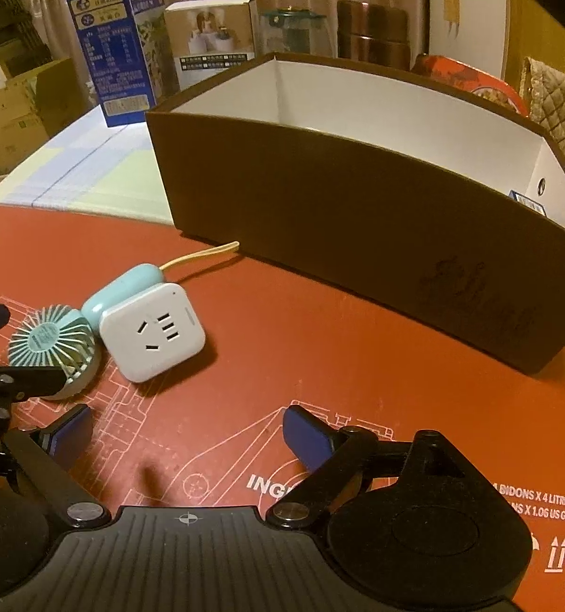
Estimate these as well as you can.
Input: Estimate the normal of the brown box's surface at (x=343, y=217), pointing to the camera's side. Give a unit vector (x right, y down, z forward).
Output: [-0.43, 0.71, -0.55]
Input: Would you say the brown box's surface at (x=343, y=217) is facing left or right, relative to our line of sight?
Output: Left
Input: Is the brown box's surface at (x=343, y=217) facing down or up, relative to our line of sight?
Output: Down
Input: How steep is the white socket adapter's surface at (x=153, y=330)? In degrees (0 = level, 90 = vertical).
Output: 48°
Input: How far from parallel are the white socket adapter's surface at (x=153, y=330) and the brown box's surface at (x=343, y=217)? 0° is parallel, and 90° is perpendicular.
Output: 71°
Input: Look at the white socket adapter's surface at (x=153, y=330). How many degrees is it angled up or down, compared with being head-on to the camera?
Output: 8° down
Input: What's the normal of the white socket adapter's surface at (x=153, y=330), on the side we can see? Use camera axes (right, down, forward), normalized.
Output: [0.48, 0.07, -0.87]
